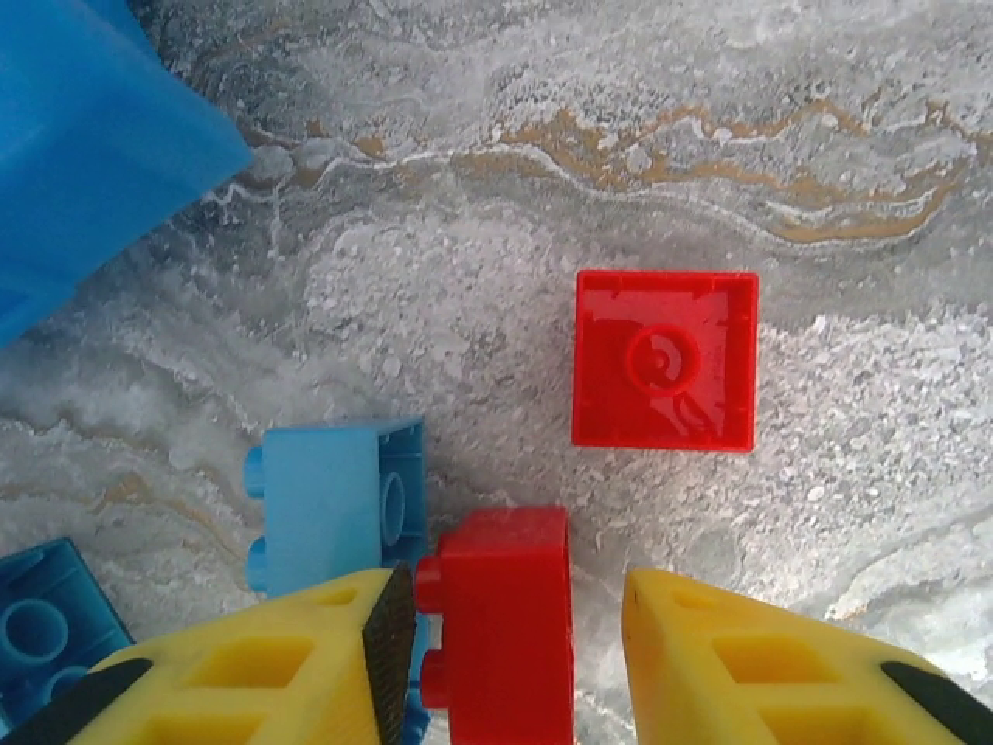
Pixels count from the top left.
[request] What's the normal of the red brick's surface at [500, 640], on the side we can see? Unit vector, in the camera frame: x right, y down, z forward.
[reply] [-0.12, -0.01, -0.99]
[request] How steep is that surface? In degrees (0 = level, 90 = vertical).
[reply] 0 degrees
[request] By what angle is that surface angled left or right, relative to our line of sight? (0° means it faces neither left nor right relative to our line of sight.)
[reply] left by 7 degrees
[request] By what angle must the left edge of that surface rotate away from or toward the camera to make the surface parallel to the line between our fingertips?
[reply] turn it toward the camera by 6 degrees
